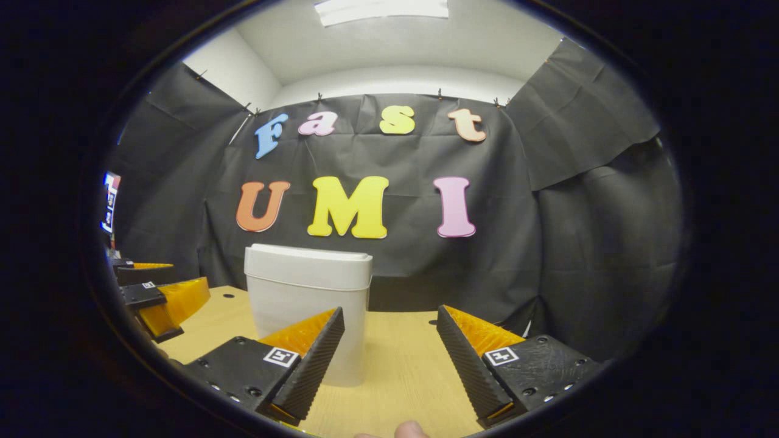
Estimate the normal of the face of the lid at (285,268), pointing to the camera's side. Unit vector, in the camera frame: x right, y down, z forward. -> x=0.12, y=-0.16, z=-0.98
